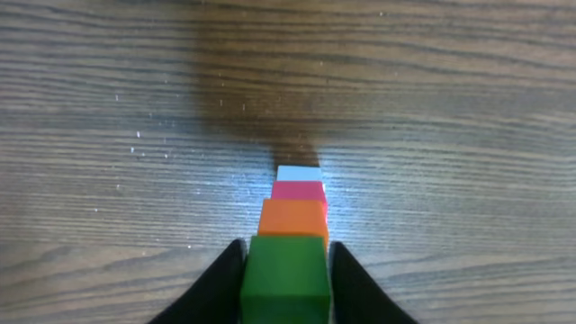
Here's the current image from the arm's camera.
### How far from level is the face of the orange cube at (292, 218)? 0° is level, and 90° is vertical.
85°.

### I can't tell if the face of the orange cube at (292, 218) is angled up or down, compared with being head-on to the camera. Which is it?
Up.

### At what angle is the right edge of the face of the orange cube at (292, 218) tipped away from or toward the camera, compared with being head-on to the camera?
Away from the camera by 1°.

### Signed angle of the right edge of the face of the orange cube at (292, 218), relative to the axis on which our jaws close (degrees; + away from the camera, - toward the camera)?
-1

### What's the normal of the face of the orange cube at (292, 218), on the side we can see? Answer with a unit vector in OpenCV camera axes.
x=0.01, y=-0.92, z=-0.40

